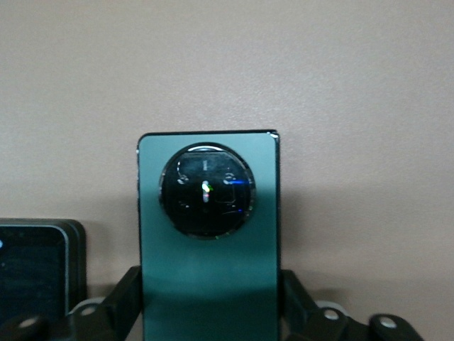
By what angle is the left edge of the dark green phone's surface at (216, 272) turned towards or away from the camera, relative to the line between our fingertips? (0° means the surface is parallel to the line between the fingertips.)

Away by 3°.

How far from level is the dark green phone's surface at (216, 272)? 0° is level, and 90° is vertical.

2°.

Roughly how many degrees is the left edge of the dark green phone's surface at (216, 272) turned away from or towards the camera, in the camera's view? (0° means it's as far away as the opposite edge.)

Away by 6°.

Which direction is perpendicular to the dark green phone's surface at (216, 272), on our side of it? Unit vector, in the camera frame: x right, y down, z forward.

[-0.06, 0.05, -1.00]

